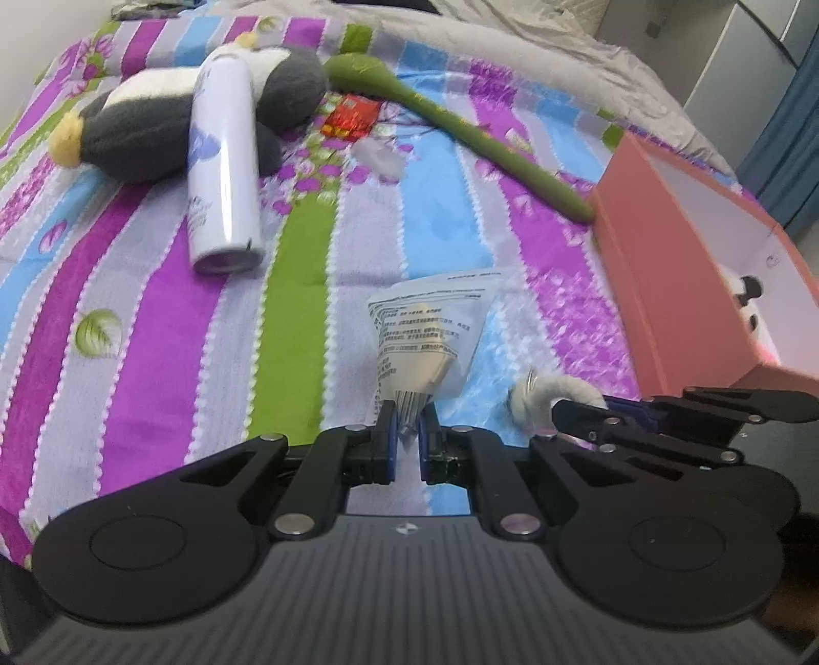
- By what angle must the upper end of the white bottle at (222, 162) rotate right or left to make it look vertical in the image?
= 0°
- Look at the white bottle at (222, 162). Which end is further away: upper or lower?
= upper
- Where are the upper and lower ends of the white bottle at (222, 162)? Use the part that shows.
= (226, 53) and (228, 272)
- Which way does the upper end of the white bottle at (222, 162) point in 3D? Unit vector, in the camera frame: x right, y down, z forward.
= (-0.23, -0.97, 0.10)
